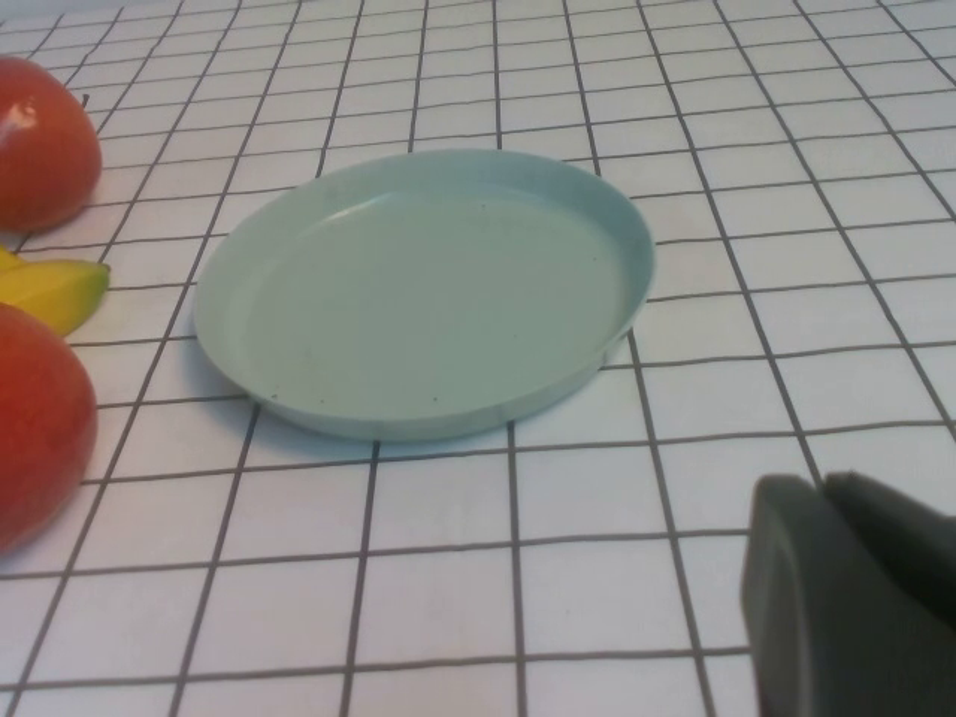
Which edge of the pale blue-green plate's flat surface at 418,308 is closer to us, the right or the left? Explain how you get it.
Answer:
Normal (right, down, forward): [-0.07, -0.76, -0.65]
Result: right
